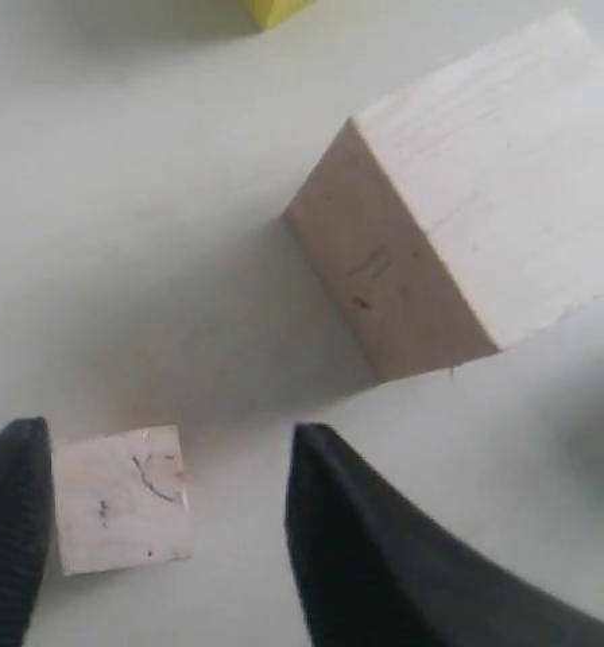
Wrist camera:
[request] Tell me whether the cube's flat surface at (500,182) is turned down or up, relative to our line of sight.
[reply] up
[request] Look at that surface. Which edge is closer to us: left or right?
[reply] the left edge
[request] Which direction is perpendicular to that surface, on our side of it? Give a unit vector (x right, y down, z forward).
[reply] [0.25, -0.16, -0.96]
